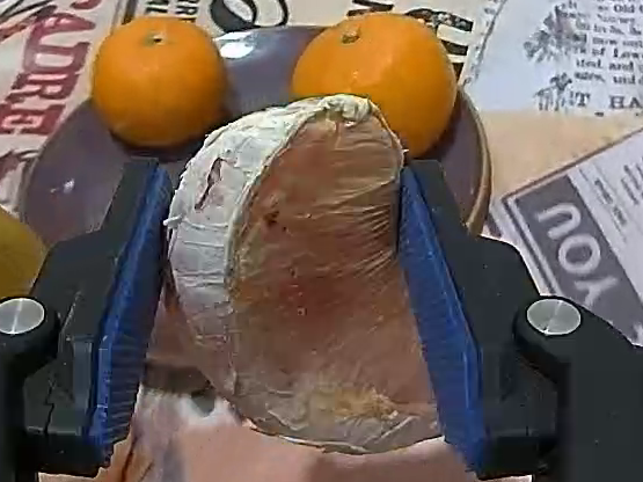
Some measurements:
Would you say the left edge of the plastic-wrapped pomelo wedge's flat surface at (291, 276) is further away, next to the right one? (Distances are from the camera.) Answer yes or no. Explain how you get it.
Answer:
Normal (right, down, forward): x=0.51, y=0.45, z=-0.74
Result: no
